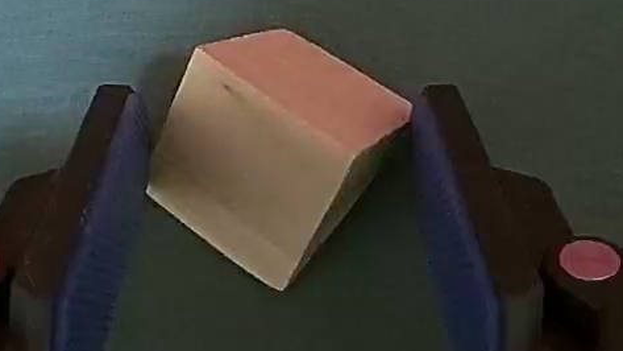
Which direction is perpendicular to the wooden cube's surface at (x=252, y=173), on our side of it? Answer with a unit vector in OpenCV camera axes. [-0.39, 0.35, -0.85]
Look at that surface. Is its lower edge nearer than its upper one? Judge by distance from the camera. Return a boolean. False
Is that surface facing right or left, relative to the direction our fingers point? Left
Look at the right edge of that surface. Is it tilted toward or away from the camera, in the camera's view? Toward the camera
